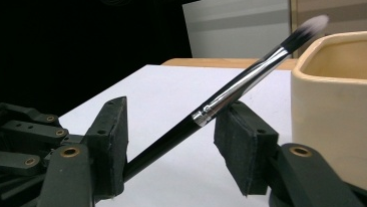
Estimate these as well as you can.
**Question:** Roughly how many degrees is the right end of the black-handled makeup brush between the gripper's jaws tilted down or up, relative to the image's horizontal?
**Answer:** 38° up.

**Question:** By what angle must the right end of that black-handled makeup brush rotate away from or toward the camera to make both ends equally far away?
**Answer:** Turn it 27° away from the camera.

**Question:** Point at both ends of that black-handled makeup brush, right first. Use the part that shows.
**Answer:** (328,17) and (121,177)

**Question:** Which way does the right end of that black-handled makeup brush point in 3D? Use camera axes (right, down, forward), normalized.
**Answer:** [0.68, -0.59, -0.43]

